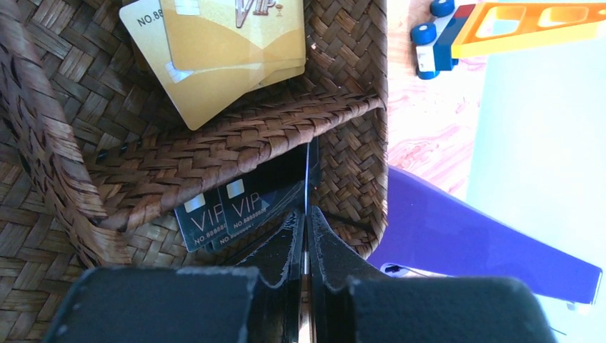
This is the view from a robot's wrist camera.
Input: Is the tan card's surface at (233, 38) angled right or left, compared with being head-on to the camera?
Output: right
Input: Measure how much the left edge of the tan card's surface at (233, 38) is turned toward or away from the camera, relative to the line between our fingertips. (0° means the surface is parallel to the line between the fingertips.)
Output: 49° toward the camera
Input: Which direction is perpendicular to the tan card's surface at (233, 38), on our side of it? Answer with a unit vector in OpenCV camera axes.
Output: [0.75, 0.22, -0.62]
